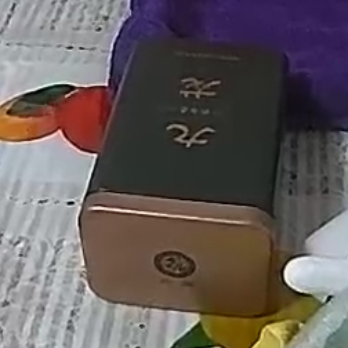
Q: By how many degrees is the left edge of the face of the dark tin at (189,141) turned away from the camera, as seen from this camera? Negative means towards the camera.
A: 2
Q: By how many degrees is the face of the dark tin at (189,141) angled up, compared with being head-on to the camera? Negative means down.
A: 47
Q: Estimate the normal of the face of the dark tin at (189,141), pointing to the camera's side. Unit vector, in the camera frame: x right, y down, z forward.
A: (-0.03, -0.71, -0.71)
